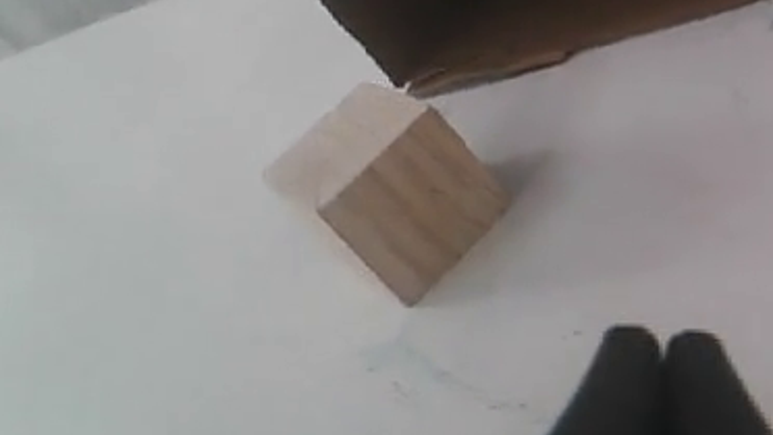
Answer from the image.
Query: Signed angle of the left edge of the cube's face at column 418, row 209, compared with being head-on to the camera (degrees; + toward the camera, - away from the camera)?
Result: 32
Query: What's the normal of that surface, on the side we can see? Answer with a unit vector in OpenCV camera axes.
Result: (0.48, 0.26, -0.83)
